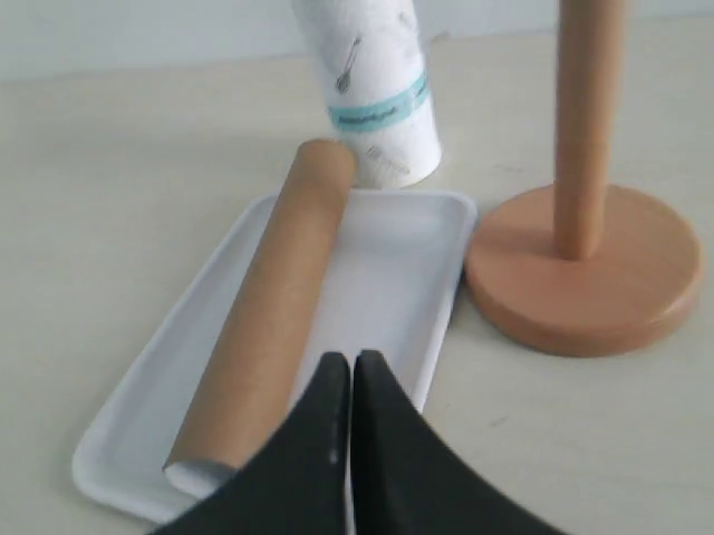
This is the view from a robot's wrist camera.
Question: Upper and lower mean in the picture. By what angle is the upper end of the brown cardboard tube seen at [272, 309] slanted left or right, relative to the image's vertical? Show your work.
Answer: Ends: upper [334, 141]; lower [202, 498]
Result: Right by 20 degrees

